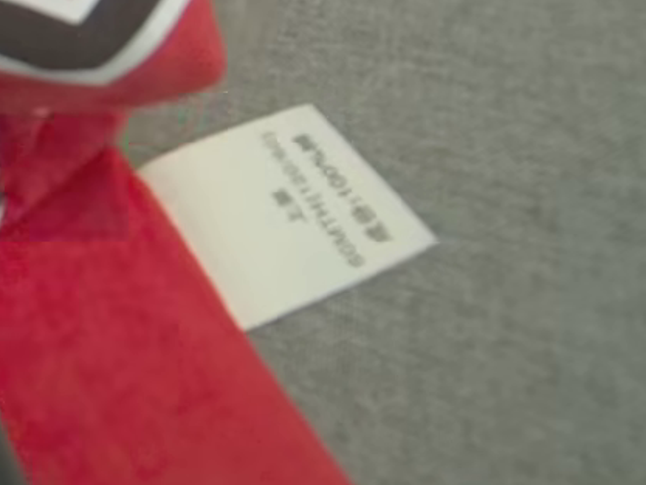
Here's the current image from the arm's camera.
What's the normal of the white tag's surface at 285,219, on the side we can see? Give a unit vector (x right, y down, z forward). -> x=0.37, y=-0.41, z=-0.83
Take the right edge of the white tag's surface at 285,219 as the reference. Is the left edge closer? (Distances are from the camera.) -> Yes
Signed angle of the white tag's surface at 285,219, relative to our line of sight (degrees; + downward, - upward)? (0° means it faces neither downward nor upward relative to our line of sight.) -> -27
